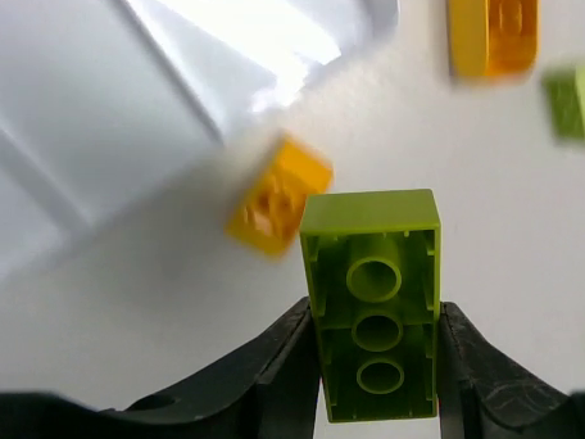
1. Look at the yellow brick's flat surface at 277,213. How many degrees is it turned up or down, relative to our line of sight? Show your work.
Normal (right, down, forward): [0.19, 0.23, -0.95]
Result: 13° down.
